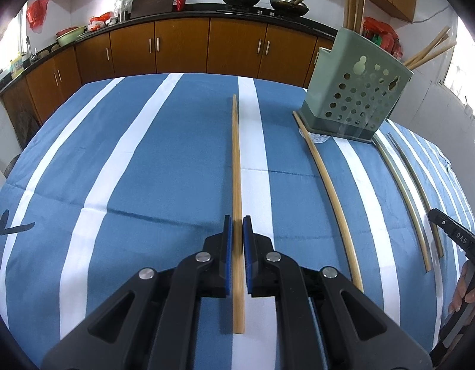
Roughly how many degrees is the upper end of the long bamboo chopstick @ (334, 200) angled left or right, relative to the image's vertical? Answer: Left by 20°.
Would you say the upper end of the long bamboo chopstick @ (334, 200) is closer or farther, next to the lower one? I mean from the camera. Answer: Farther.
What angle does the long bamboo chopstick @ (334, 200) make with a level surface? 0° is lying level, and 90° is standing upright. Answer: 1°.
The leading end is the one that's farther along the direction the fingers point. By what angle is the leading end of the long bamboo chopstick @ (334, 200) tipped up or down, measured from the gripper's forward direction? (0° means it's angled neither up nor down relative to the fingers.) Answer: Up by 37°.
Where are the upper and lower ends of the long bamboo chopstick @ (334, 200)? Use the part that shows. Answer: (293, 111) and (359, 292)
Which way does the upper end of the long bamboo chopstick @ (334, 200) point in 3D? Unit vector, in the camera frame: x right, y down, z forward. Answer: x=-0.07, y=-0.82, z=0.57
